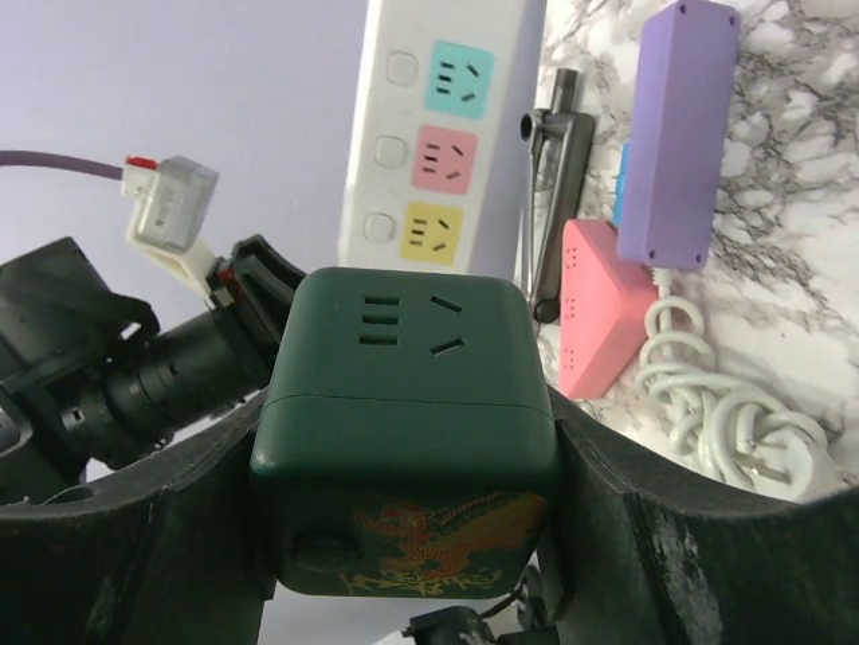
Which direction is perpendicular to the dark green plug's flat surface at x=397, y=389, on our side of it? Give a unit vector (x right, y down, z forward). x=0.08, y=-0.74, z=-0.66
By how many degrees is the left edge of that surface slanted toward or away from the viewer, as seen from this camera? 3° toward the viewer
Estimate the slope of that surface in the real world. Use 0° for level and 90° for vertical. 82°
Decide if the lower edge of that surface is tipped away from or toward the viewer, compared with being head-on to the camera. toward the viewer
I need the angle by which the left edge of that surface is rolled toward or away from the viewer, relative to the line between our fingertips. 5° toward the viewer
